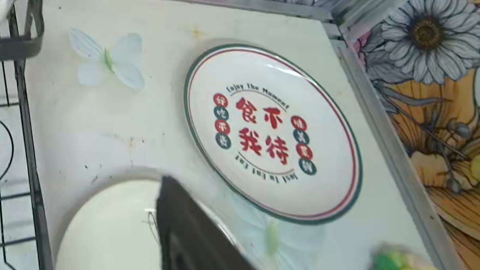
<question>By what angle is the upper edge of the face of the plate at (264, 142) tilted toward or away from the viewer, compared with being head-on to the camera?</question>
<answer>24 degrees away.</answer>
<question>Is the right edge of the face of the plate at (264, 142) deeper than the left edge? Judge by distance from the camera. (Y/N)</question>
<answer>Y</answer>
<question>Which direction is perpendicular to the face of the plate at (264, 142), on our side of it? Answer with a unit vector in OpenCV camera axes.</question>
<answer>x=0.47, y=-0.35, z=-0.81</answer>
